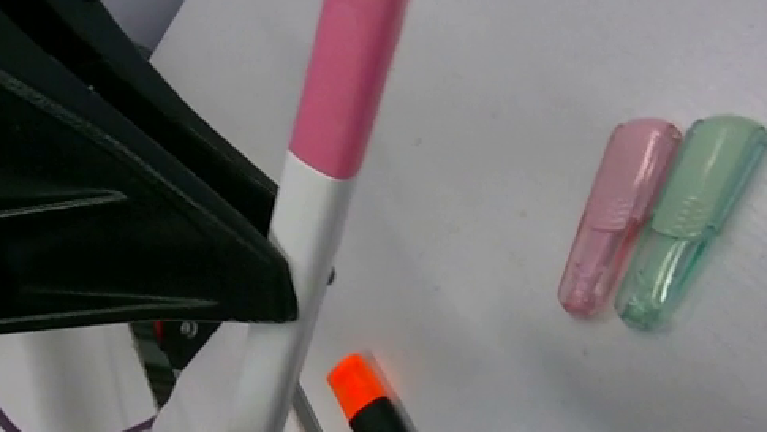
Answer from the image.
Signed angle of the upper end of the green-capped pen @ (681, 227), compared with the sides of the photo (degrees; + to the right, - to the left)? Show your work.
Ends: upper (737, 116); lower (632, 326)
Result: 27
